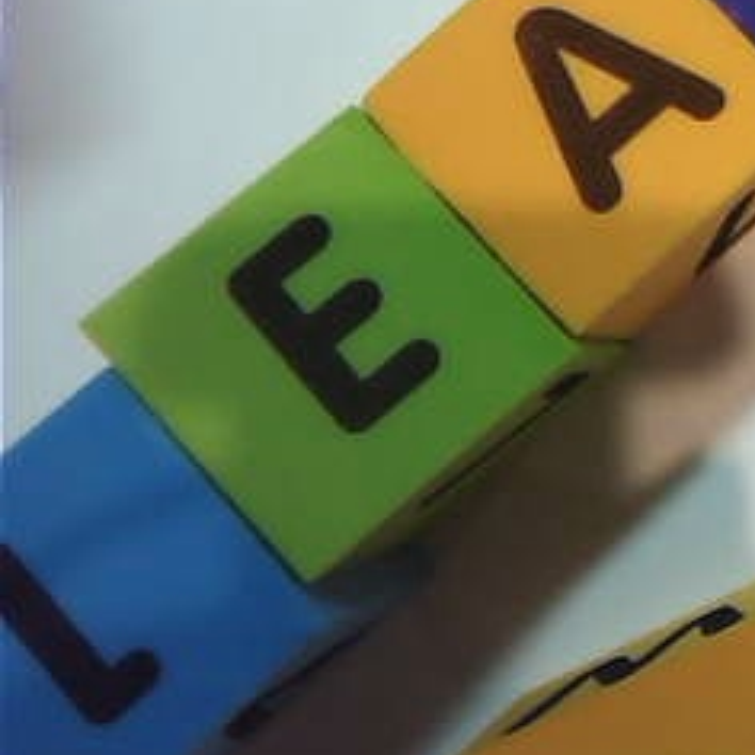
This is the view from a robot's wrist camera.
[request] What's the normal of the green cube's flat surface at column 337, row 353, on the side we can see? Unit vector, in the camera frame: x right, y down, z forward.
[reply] (-0.28, 0.01, -0.96)
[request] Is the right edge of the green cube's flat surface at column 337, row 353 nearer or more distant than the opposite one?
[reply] Nearer
